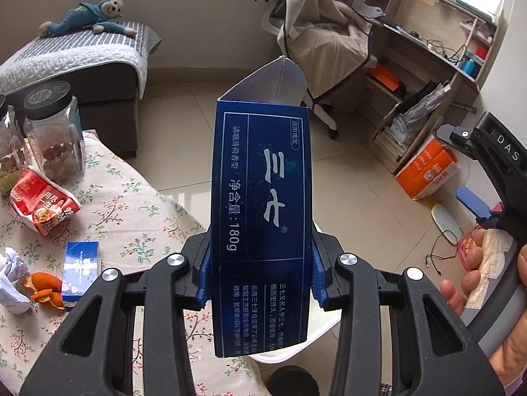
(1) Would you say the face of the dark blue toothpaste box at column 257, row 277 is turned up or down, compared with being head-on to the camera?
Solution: Down
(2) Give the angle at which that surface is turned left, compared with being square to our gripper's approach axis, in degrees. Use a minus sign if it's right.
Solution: -12
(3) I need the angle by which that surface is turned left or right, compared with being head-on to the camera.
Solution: 12 degrees right
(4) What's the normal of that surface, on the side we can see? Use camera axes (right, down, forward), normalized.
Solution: (0.21, 0.08, -0.97)
